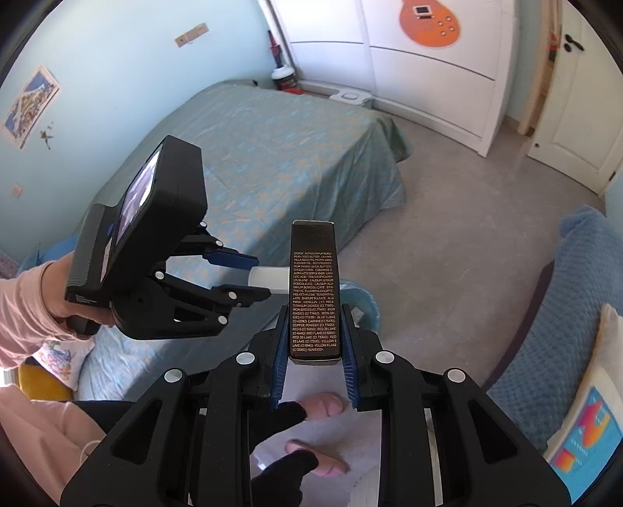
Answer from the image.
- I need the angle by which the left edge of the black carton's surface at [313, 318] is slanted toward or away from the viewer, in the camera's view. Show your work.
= Normal (right, down, forward): (0.02, -0.57, -0.82)
Result: 1 deg toward
